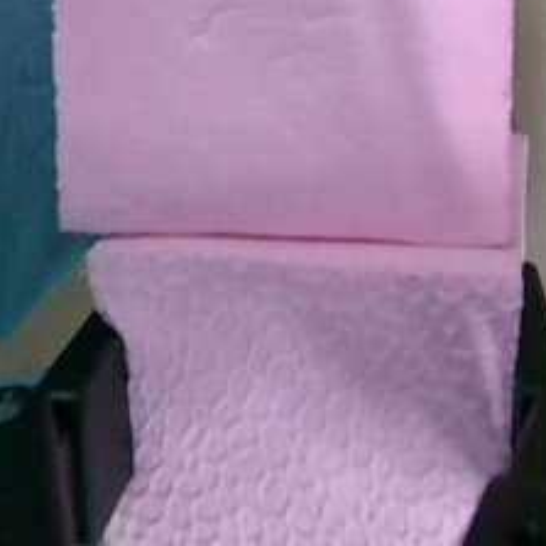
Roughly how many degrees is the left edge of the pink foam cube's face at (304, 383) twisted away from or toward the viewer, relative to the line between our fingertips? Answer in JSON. {"direction": "away", "degrees": 6}
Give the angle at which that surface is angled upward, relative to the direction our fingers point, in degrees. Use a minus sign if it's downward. 1
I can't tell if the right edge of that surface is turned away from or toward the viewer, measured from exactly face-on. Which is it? Toward
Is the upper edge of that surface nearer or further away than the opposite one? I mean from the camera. Nearer
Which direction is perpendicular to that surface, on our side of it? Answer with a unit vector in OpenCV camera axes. [-0.21, 0.40, -0.89]
